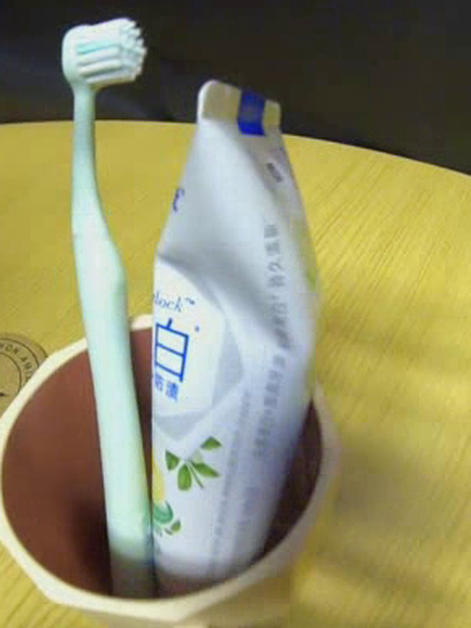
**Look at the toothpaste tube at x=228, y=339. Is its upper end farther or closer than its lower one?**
Closer.

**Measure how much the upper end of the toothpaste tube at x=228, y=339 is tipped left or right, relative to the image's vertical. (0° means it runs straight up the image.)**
Right by 6 degrees.

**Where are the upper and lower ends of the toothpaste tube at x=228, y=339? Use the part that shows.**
x=250, y=83 and x=200, y=597

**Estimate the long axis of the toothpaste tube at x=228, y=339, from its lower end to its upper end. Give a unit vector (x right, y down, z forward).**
[0.09, -0.97, -0.23]

